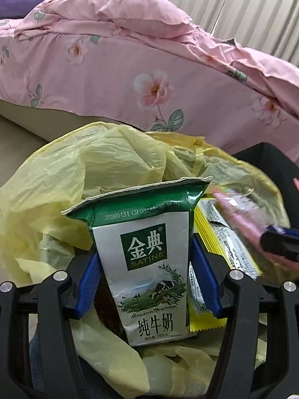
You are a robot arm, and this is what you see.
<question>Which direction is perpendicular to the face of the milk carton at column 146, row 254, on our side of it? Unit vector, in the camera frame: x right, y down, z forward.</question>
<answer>x=0.17, y=0.19, z=-0.97</answer>
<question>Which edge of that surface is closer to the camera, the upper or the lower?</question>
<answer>Upper</answer>
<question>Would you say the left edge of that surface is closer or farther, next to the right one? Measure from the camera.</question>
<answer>Closer</answer>
